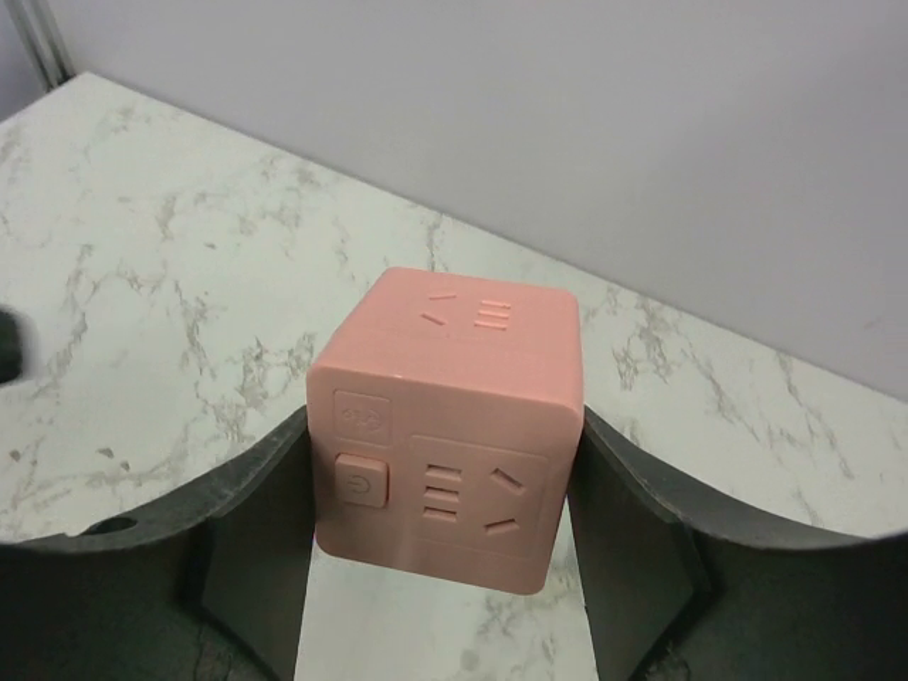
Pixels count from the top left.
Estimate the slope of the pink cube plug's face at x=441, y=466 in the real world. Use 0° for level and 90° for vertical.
62 degrees
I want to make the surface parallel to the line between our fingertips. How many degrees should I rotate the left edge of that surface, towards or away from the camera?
turn it 8 degrees towards the camera
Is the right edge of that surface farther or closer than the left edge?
closer
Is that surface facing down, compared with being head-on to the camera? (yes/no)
yes
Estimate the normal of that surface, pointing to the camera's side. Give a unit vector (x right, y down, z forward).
x=-0.13, y=0.42, z=-0.90
